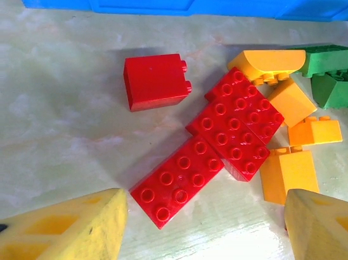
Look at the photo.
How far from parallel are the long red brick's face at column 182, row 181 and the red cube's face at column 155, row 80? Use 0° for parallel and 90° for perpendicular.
3°
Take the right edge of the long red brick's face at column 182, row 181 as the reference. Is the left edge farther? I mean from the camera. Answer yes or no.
no
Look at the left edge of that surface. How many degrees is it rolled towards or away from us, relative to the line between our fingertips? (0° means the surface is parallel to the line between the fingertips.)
19° towards us
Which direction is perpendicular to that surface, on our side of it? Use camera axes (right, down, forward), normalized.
[0.21, -0.16, -0.96]
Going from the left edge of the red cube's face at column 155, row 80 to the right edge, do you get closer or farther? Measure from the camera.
farther
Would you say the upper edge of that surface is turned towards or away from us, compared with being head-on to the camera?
away from us
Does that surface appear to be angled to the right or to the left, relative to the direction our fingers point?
to the right
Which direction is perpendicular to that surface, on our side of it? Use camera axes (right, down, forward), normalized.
[0.22, -0.11, -0.97]
